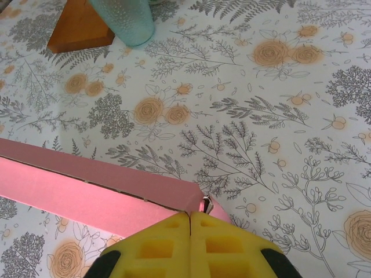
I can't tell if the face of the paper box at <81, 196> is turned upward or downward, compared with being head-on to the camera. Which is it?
downward
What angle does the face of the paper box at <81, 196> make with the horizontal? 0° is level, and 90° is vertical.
32 degrees
